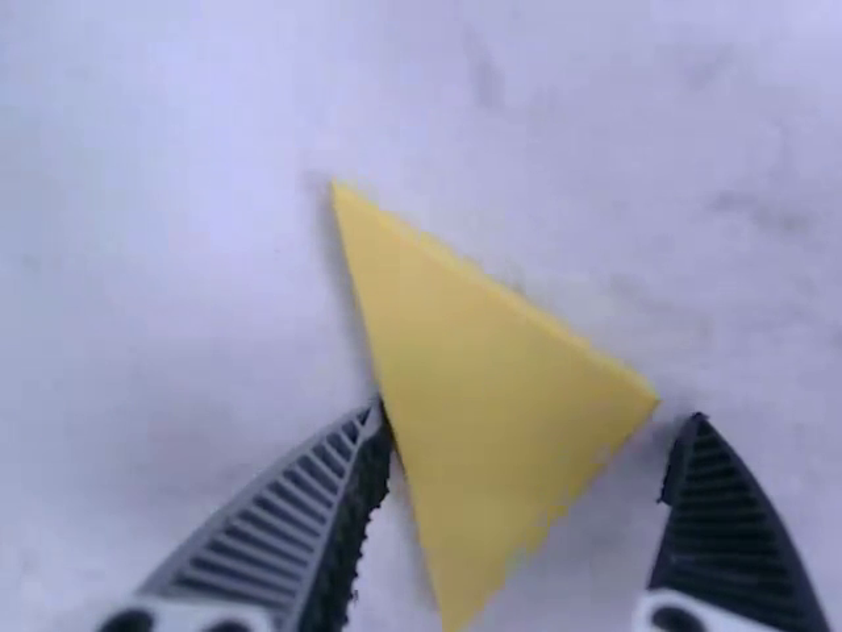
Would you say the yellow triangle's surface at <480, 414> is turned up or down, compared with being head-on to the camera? Down.
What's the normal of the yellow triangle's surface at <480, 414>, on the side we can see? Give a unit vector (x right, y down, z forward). [-0.08, 0.24, -0.97]
